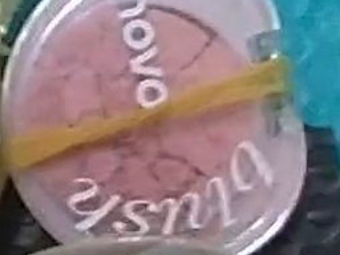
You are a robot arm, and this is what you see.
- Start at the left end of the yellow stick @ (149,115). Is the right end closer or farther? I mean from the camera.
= farther
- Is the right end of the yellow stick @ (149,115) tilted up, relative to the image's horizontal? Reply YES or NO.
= YES
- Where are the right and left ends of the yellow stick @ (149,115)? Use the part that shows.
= (290,72) and (5,156)
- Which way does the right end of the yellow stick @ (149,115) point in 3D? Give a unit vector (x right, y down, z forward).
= [0.94, -0.27, 0.19]
